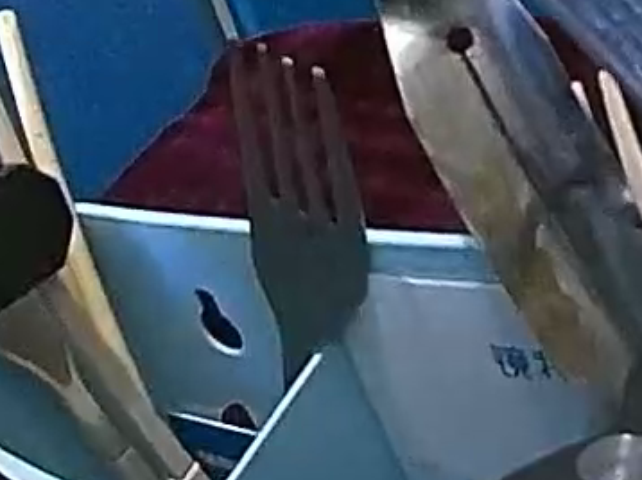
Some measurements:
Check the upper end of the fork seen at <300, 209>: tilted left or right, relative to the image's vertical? left
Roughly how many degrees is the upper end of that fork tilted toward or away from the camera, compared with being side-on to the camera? 30 degrees toward the camera
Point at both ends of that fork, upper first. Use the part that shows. <272, 40> and <336, 376>
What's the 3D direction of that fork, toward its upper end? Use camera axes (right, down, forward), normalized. x=-0.15, y=-0.85, z=-0.51
